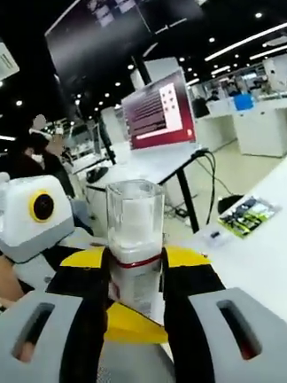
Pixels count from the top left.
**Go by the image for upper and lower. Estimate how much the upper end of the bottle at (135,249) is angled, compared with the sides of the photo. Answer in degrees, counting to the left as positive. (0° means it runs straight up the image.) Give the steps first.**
Ends: upper (135,180); lower (136,317)
Result: 0

